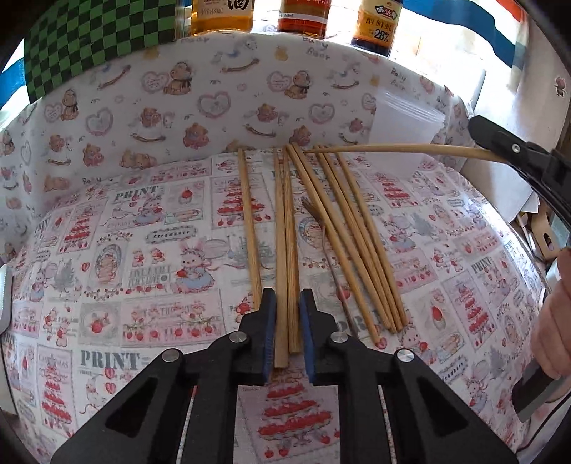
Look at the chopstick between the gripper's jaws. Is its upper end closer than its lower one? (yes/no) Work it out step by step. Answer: Ends: upper (278, 150); lower (283, 367)
Axis, lower to upper (right, down, forward): (-0.03, -0.73, 0.68)
Result: No.
